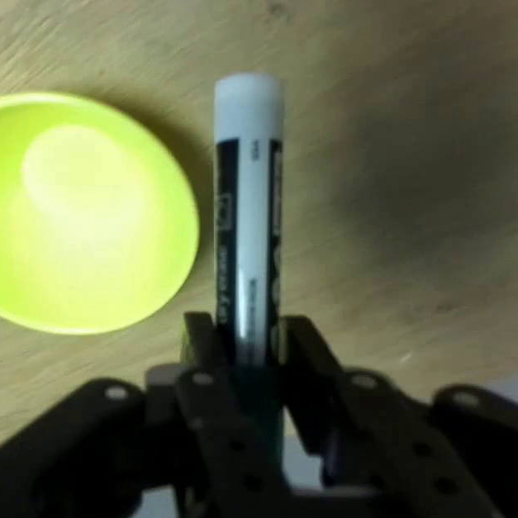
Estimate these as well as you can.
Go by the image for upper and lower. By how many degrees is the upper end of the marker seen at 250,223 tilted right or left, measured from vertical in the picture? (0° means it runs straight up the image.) right by 1°
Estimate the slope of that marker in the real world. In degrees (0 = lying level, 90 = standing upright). 36°
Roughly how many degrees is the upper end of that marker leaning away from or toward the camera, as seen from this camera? away from the camera by 4°
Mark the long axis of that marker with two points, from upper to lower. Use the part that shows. 252,72 and 248,365
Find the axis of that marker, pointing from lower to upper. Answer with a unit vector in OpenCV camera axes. x=0.01, y=-1.00, z=0.00
